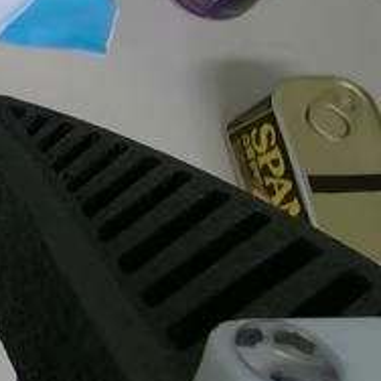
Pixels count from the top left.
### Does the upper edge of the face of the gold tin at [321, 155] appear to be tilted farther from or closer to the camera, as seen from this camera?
Farther.

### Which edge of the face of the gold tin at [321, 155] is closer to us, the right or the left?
Left.

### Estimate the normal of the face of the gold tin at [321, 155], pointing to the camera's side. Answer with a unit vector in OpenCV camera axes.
(0.47, -0.28, -0.84)

